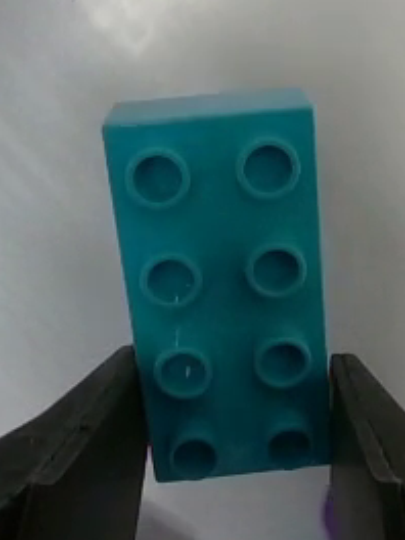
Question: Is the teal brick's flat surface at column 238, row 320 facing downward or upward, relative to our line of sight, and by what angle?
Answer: Downward by 24°.

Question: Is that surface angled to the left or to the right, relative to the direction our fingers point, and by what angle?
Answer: To the right by 6°.

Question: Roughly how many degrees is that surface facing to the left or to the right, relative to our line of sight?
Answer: To the right by 3°.

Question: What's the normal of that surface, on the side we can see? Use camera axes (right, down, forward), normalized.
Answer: x=0.00, y=0.35, z=-0.94

